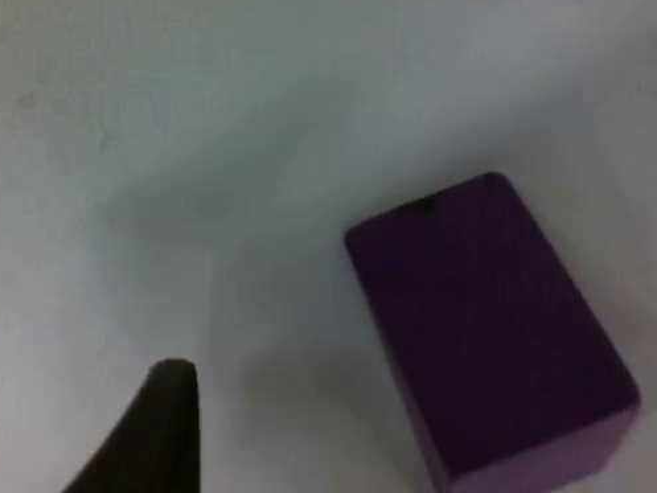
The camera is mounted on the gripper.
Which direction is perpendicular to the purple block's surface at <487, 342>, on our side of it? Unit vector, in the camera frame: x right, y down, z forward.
x=-0.09, y=-0.52, z=-0.85

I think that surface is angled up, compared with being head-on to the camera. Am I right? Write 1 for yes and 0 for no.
1

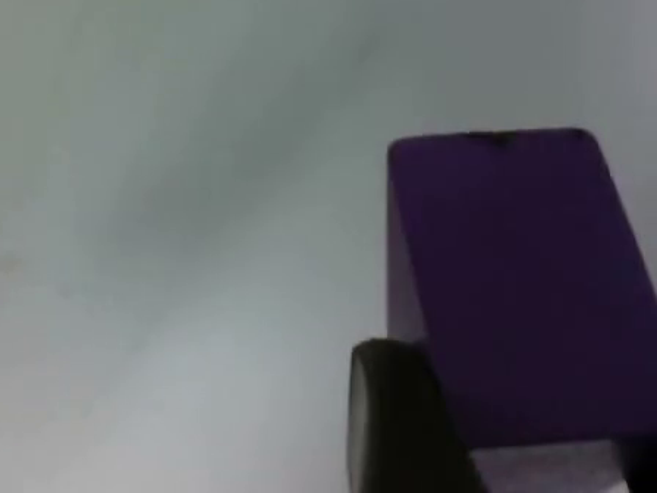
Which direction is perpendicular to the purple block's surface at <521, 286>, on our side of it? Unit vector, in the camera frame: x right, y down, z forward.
x=0.02, y=-0.56, z=-0.83

